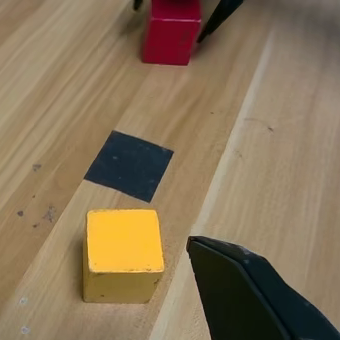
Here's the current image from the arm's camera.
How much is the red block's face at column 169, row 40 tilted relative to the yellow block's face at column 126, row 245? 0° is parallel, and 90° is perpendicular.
88°

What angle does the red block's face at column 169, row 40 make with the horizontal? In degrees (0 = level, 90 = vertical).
88°

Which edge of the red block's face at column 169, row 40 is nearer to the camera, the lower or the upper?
The upper edge

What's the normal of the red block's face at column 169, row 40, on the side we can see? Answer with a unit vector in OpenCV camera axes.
[-0.06, 0.75, -0.65]

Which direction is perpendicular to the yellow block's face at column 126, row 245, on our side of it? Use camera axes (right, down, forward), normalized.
[0.22, -0.66, -0.72]

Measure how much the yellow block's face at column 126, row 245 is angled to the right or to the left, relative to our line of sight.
To the right by 11°

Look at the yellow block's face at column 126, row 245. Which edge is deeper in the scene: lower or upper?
The upper edge

